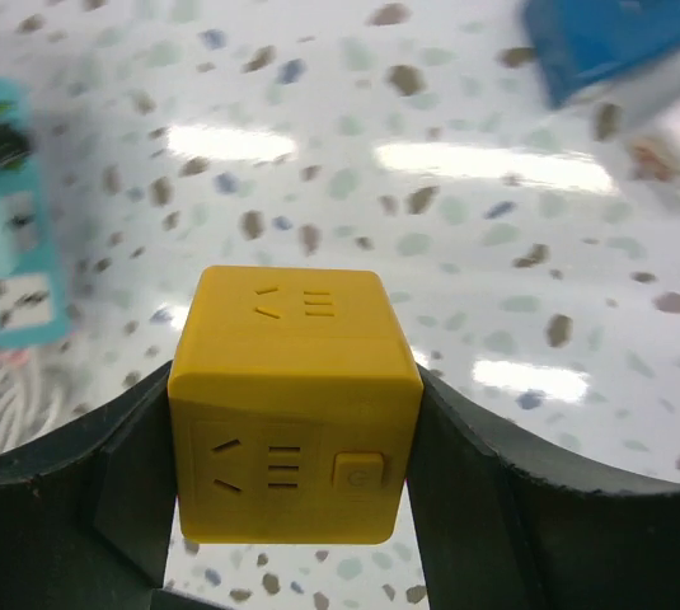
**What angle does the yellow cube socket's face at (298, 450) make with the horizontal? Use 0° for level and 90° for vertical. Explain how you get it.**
Normal (right, down, forward): x=0.10, y=0.40, z=-0.91
Up: x=-0.18, y=0.17, z=-0.97
Result: 21°

